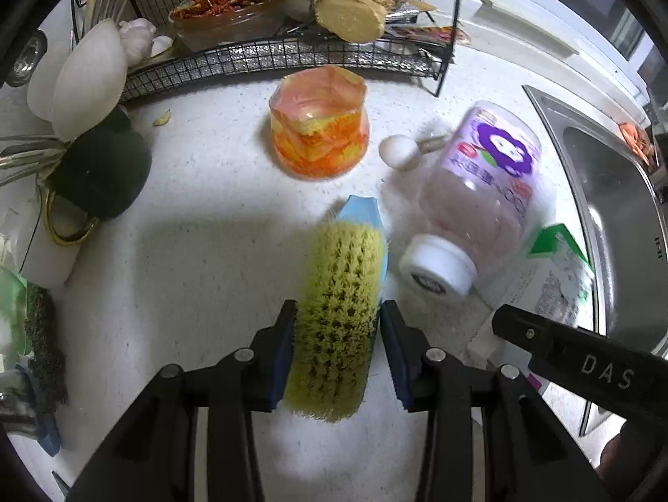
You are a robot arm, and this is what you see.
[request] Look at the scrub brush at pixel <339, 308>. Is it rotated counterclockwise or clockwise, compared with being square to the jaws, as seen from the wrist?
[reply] clockwise
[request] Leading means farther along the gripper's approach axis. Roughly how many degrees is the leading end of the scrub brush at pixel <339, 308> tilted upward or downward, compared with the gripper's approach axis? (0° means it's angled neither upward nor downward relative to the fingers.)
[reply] 57 degrees upward
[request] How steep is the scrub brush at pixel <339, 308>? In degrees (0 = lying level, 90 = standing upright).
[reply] 1 degree
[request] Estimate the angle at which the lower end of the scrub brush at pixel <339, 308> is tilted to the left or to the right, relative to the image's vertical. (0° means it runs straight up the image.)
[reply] 11 degrees to the left
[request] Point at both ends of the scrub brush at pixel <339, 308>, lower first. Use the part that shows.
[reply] <317, 419> and <359, 196>
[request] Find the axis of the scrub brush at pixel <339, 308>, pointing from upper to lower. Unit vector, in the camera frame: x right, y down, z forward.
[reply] (-0.19, 0.95, -0.25)
